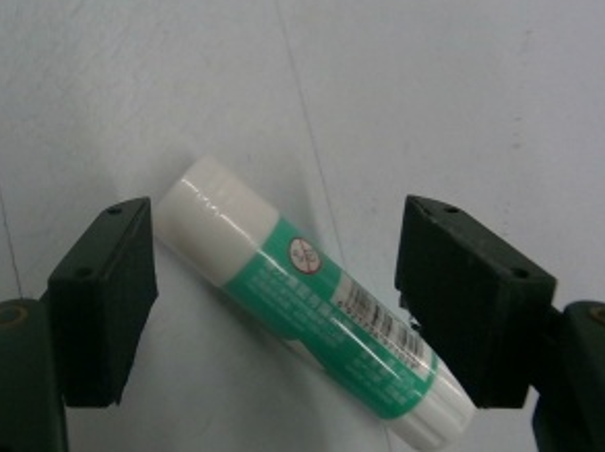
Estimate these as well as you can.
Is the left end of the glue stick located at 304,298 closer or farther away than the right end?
closer
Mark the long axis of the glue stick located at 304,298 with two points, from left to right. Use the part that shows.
174,186 and 461,433
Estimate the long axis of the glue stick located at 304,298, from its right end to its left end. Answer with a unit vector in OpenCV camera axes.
(-0.75, -0.65, -0.15)
